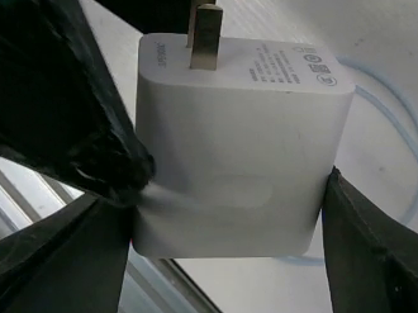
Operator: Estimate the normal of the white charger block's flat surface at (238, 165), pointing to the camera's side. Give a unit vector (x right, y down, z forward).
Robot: (0.08, 0.57, -0.81)
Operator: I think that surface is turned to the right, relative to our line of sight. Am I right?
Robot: yes
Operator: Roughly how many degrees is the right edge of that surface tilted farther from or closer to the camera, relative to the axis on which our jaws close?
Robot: 9 deg farther
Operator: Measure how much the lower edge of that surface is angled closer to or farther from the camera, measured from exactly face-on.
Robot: 36 deg farther
